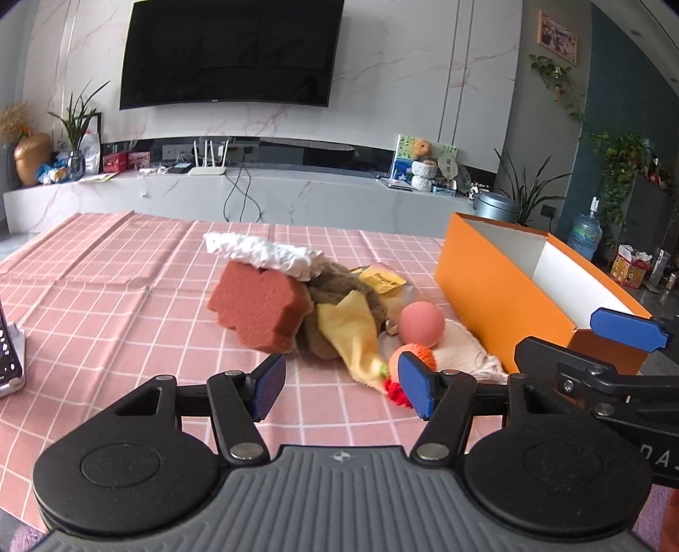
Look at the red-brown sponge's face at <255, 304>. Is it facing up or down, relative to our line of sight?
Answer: up
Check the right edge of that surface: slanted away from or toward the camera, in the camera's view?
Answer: toward the camera
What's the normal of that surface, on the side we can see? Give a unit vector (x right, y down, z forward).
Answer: (-0.52, -0.36, -0.78)
